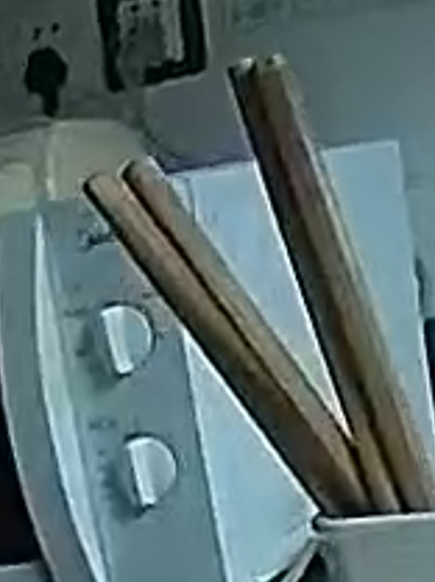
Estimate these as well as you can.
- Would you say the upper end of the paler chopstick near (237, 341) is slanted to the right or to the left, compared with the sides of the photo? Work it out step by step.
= Ends: upper (109, 165); lower (366, 519)
Result: left
